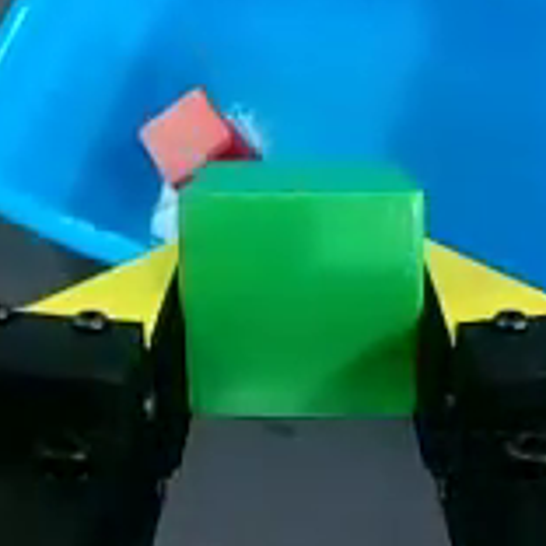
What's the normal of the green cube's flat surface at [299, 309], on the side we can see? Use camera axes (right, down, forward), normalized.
x=-0.05, y=0.33, z=-0.94

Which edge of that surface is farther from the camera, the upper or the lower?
Lower

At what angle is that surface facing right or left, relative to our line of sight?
Left by 1 deg

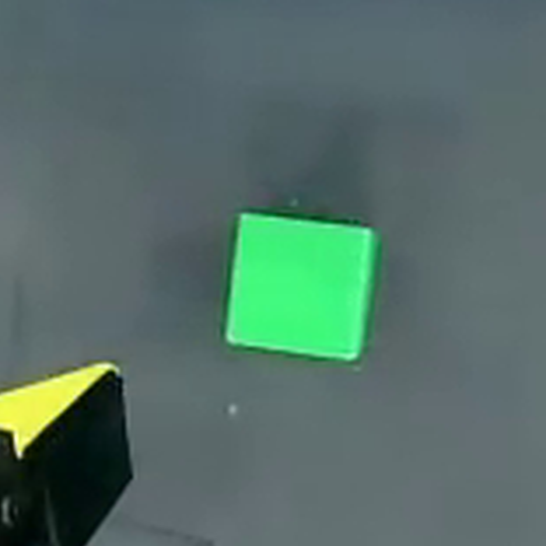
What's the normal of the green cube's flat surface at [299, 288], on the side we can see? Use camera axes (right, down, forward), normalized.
x=-0.19, y=-0.01, z=-0.98

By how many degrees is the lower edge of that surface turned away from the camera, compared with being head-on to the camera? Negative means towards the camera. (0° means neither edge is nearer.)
1

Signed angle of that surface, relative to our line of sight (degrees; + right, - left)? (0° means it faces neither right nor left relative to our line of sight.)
-9

